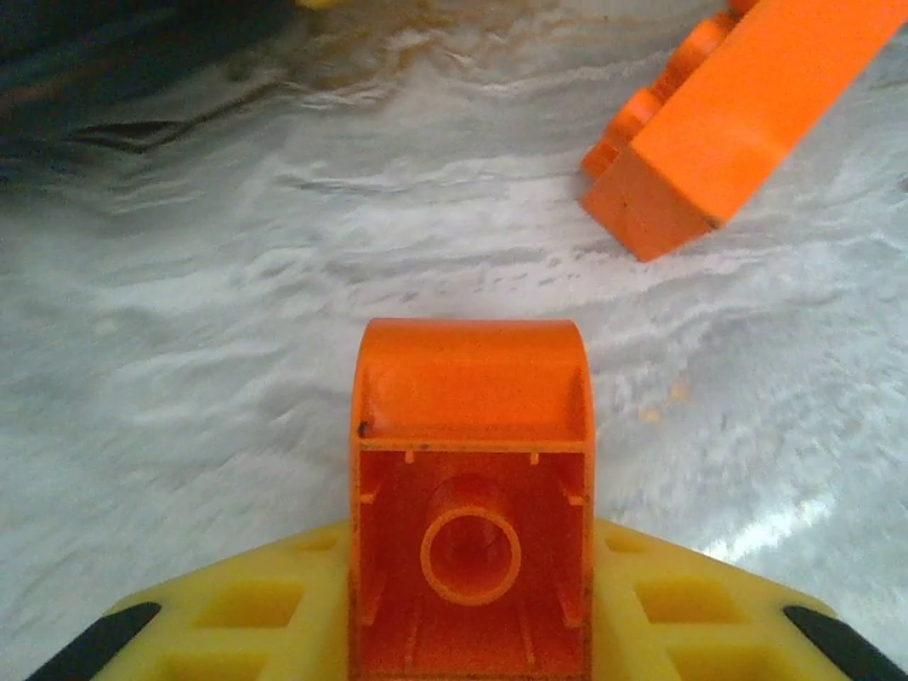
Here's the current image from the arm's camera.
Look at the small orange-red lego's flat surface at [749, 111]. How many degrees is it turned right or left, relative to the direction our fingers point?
right by 2 degrees
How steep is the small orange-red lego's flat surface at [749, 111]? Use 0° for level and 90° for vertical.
2 degrees
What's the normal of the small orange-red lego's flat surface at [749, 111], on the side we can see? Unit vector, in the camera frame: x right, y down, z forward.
(0.00, -0.05, -1.00)
